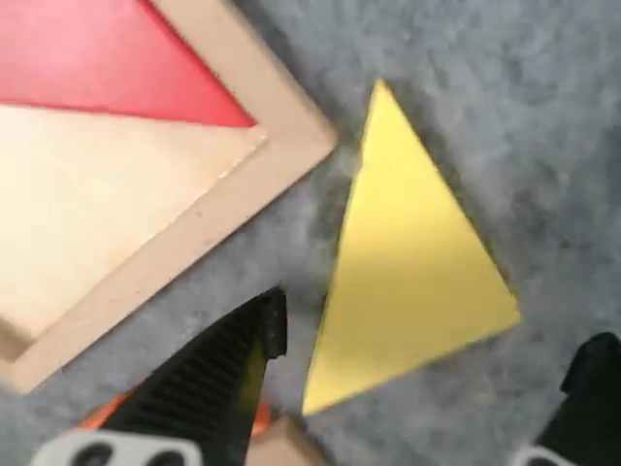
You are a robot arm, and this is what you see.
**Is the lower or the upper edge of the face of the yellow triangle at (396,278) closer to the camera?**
The upper edge

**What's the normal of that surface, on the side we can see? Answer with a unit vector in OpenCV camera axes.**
x=-0.08, y=0.41, z=-0.91

